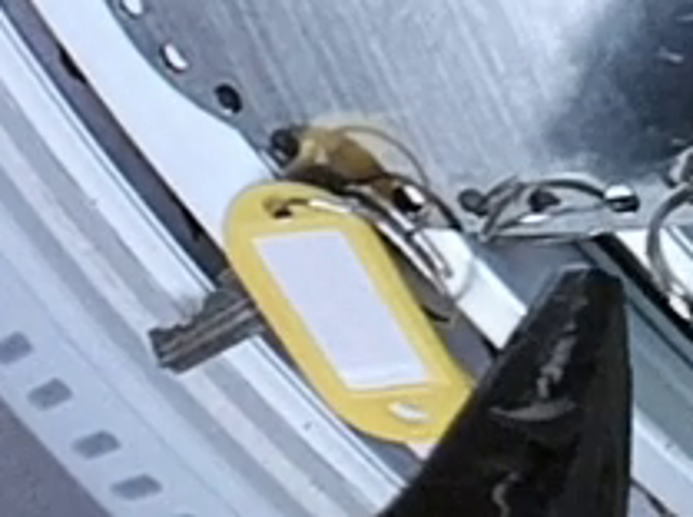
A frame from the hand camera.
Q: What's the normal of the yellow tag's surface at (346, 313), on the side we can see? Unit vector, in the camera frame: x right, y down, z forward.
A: x=-0.28, y=0.65, z=-0.70
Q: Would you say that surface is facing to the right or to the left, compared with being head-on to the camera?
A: left
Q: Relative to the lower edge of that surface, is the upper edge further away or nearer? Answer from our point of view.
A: nearer
